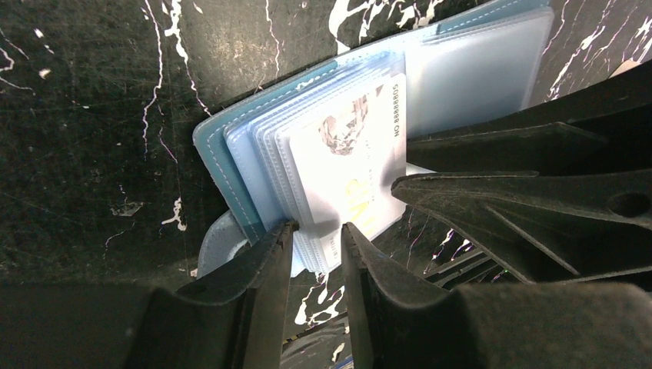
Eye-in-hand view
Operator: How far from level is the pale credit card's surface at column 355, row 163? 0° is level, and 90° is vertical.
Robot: 5 degrees
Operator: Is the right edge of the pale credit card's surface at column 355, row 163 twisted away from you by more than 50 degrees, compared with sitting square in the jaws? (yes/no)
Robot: no
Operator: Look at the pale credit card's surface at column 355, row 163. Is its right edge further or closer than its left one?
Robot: further
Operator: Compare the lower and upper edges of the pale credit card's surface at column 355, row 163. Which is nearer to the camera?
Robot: the upper edge
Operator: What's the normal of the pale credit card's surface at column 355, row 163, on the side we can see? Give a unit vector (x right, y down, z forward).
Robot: (0.58, 0.48, -0.65)
